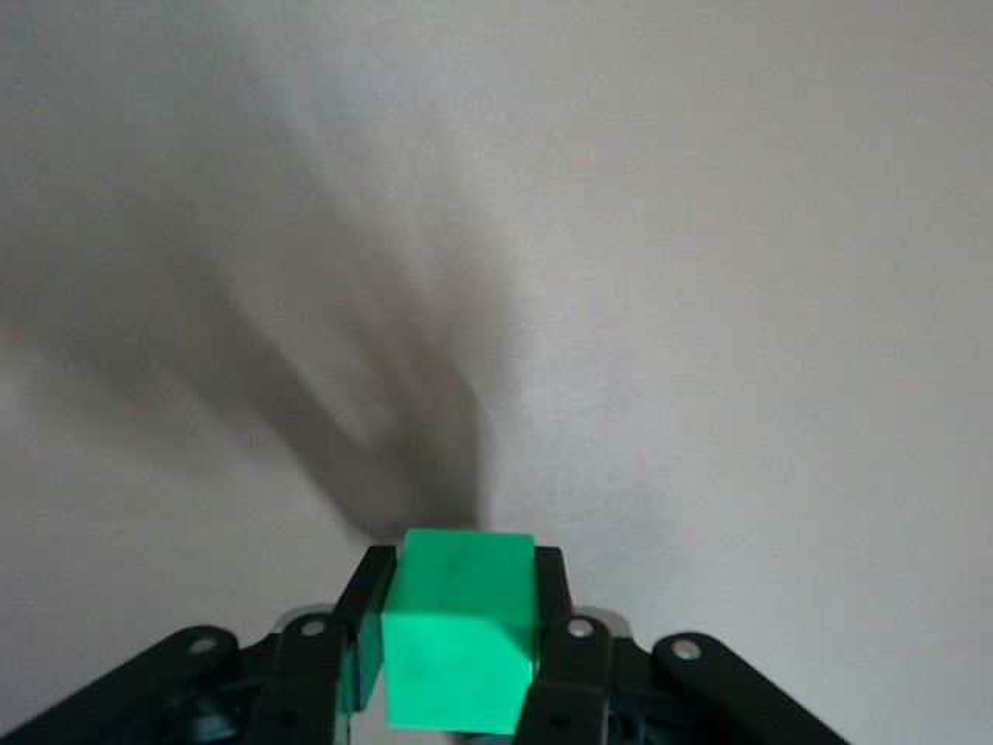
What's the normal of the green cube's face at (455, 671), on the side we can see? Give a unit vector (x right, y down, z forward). (-0.06, 0.28, -0.96)
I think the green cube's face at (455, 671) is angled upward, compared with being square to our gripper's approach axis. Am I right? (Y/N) N
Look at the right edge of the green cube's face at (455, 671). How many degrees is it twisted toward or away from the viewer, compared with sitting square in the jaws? 3 degrees toward the viewer
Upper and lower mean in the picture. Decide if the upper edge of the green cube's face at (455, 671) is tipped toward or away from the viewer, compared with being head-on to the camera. toward the viewer
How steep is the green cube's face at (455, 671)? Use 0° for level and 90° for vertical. 11 degrees
